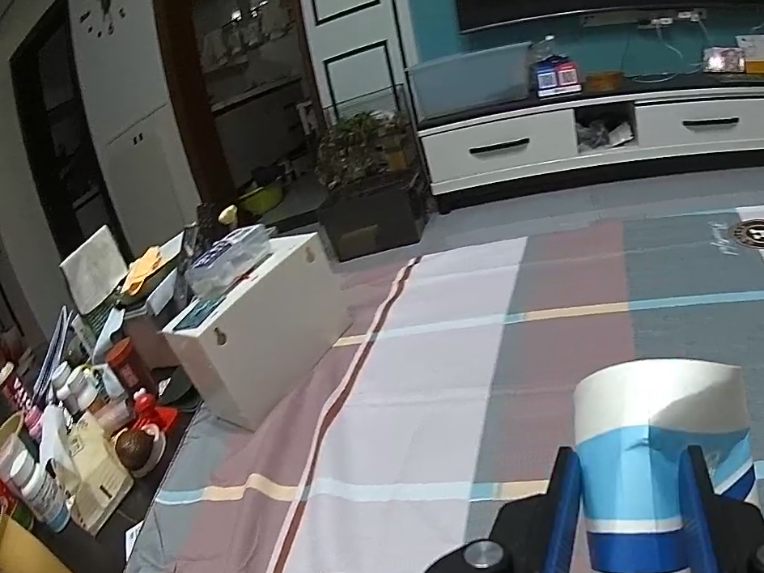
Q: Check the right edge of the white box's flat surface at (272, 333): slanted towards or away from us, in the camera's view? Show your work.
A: Normal (right, down, forward): [0.74, 0.01, -0.68]
Result: away
